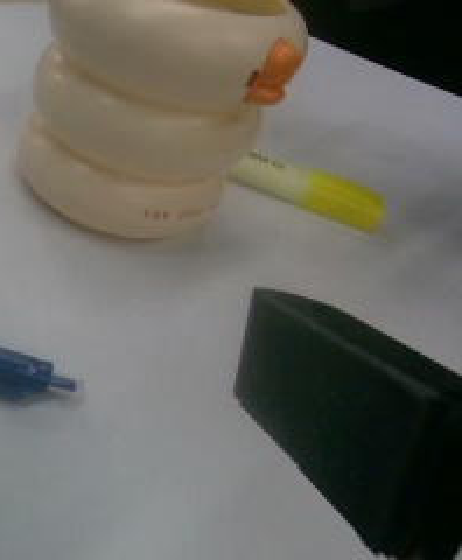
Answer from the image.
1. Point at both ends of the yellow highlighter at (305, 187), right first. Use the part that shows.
(385, 215) and (235, 162)
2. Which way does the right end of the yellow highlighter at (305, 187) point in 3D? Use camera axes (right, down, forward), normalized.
[0.89, 0.39, 0.23]
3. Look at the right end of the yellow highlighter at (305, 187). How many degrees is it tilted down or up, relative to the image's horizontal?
Down by 19 degrees.
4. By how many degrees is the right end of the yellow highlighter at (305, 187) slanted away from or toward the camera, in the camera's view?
Away by 16 degrees.
